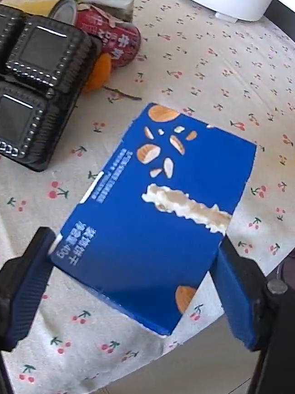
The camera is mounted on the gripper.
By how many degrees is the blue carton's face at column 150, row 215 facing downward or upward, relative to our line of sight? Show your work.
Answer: Normal (right, down, forward): x=0.01, y=-0.38, z=-0.93
Result: 19° up.
